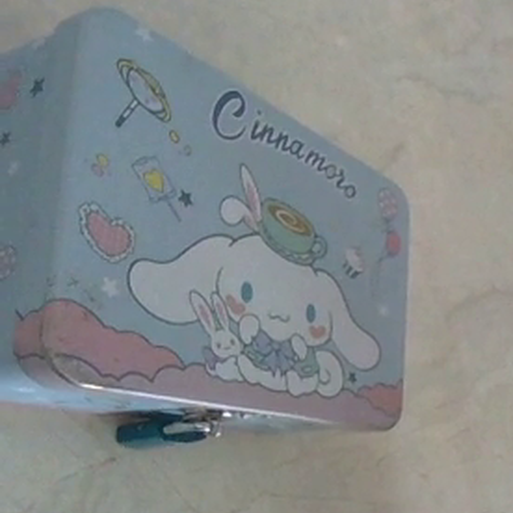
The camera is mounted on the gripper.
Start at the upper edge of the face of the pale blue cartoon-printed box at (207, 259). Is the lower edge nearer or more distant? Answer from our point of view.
Nearer

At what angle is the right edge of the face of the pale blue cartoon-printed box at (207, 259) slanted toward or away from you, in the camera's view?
Away by 41 degrees

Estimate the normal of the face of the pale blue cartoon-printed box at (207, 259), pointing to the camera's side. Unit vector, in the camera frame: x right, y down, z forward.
[0.69, -0.16, -0.70]

